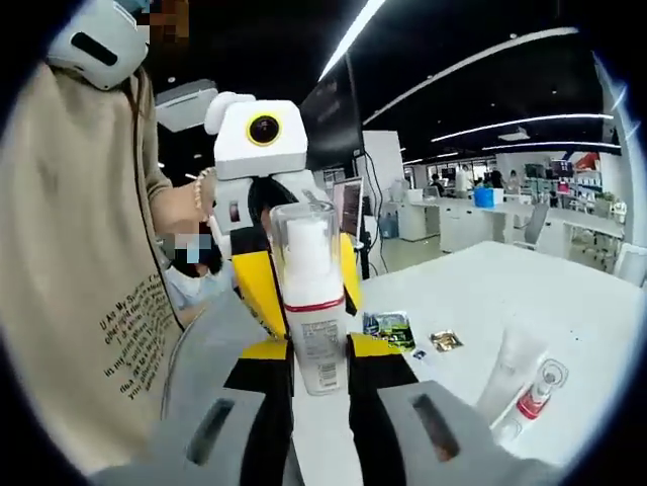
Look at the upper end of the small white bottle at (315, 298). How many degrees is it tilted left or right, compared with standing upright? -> right by 2°
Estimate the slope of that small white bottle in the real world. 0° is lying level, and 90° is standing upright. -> 87°
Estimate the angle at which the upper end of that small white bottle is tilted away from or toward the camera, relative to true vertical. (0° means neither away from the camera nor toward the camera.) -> toward the camera by 2°
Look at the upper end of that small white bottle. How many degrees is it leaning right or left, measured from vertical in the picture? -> left by 7°
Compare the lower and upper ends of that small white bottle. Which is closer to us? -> the upper end
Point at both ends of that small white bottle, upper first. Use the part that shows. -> (305, 202) and (327, 393)
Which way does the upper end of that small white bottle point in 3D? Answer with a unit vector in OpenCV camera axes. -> (-0.09, -0.96, -0.26)
